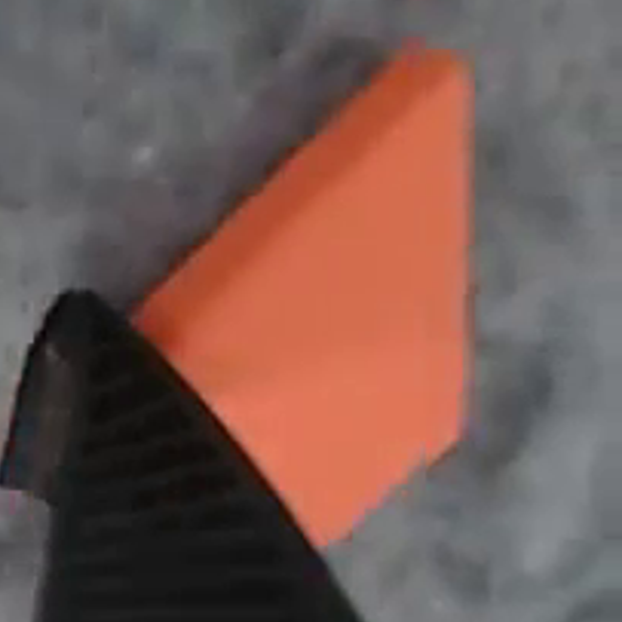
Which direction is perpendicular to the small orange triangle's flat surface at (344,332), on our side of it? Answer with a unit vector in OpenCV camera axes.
[0.37, 0.60, -0.71]
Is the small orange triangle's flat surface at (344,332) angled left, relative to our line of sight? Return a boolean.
False
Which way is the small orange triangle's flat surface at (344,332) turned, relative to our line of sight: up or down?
Down.
